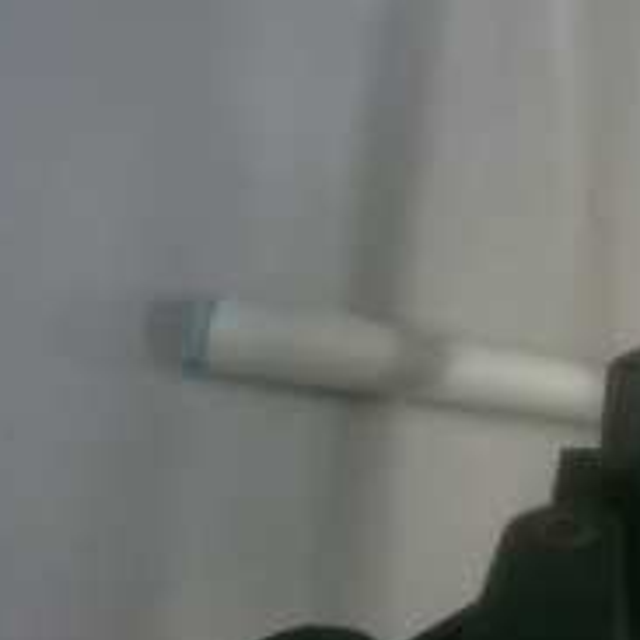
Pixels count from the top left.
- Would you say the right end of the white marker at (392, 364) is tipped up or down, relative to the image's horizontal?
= Down
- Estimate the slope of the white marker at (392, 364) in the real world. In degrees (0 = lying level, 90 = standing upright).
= 0 degrees
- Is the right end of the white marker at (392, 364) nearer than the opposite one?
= No
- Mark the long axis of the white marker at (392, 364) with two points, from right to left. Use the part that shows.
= (601, 397) and (145, 324)
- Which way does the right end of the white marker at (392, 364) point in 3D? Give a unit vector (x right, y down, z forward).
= [0.91, 0.18, 0.36]
